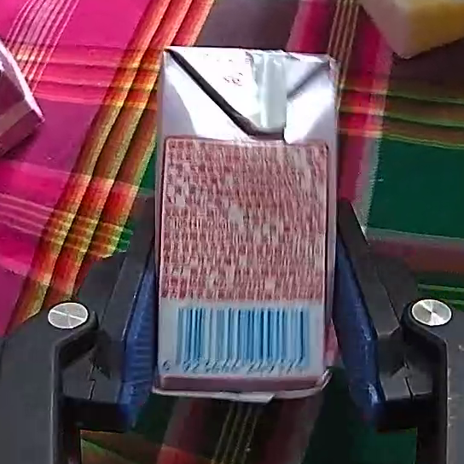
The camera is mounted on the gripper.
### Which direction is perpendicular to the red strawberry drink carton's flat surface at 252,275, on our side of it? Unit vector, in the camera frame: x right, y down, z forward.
[0.02, 0.10, -1.00]

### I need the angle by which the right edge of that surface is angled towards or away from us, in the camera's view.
away from us by 3 degrees

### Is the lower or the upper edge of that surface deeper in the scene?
the lower edge

